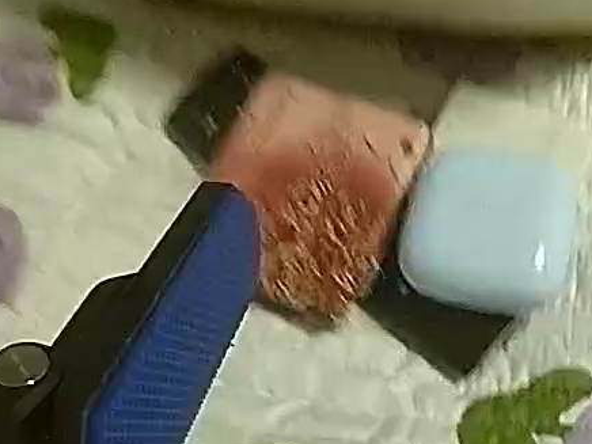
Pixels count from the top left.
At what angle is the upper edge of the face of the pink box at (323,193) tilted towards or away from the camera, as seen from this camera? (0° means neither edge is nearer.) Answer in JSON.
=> {"direction": "away", "degrees": 23}
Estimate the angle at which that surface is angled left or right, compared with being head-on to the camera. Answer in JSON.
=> {"direction": "left", "degrees": 19}
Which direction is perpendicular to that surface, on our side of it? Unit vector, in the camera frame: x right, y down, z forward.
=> (-0.33, -0.34, -0.88)
